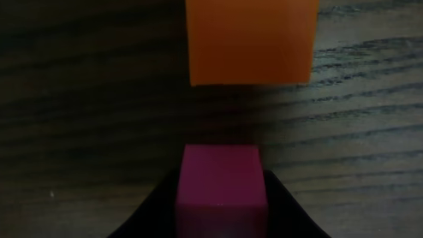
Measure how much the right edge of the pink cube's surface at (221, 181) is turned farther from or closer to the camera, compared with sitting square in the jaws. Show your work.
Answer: Normal (right, down, forward): [0.01, -0.83, -0.56]
Line between the fingertips: [1.00, 0.02, -0.08]
Result: 2 deg farther.
